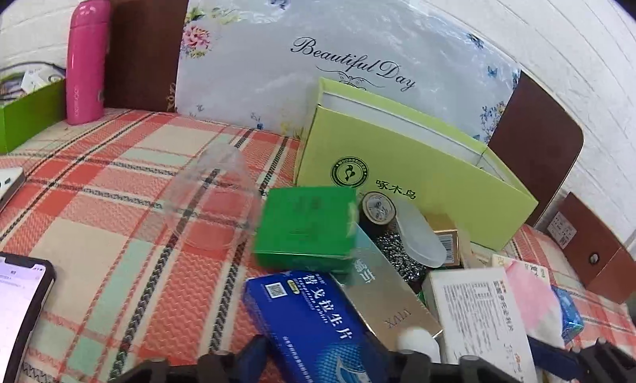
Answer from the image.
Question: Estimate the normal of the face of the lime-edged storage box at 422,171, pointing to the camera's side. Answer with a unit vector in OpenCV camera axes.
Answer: [-0.03, 0.54, -0.84]

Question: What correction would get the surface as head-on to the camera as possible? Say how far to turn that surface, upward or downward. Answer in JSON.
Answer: {"turn": "up", "degrees": 30}

